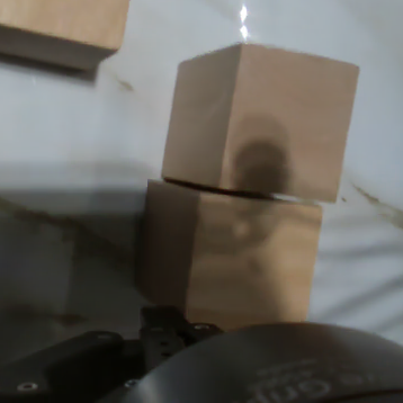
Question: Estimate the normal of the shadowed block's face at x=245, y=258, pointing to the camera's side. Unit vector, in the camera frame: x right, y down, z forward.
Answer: (0.46, 0.13, -0.88)

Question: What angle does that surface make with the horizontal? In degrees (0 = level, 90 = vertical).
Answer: 2 degrees

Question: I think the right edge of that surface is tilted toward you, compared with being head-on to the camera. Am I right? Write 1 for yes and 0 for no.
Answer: 0

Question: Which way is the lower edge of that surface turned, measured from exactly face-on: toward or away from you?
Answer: Away

